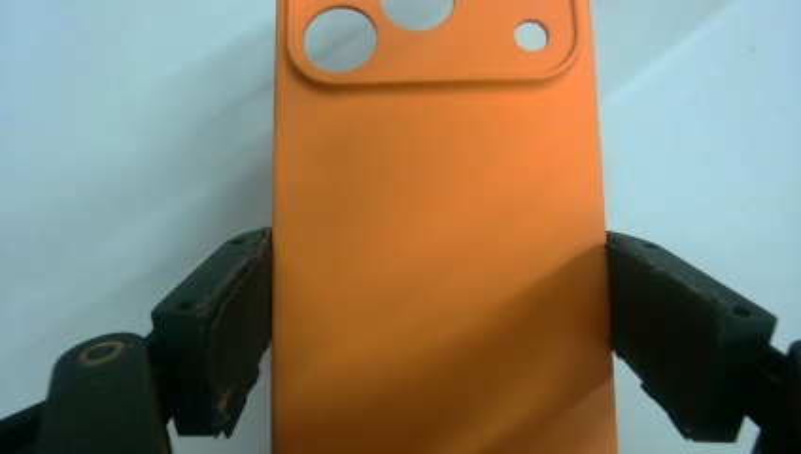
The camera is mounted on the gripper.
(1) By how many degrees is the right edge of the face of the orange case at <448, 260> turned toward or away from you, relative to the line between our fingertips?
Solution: away by 1 deg
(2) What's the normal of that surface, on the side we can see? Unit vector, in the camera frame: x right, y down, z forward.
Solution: x=0.02, y=-0.07, z=-1.00
